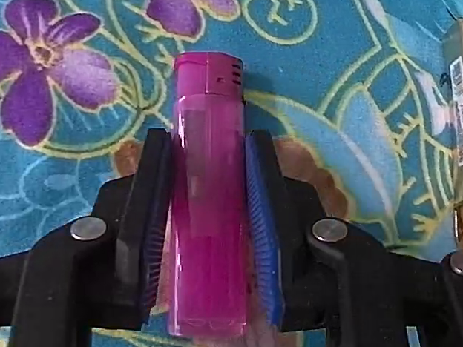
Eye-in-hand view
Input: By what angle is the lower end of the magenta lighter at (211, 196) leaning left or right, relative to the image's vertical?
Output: 0°
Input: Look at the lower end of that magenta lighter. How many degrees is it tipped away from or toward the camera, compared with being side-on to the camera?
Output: Toward by 4°
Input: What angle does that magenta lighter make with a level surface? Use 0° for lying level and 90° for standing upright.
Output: 5°
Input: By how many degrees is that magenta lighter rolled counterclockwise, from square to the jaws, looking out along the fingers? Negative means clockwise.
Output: -1
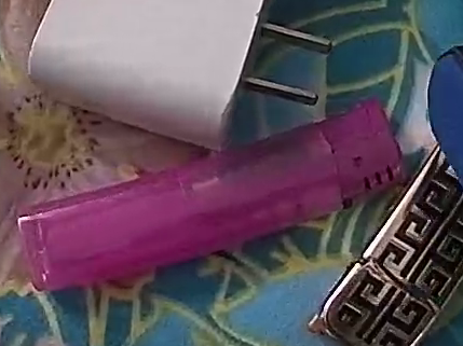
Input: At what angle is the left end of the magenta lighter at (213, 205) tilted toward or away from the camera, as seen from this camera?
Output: Away by 5°
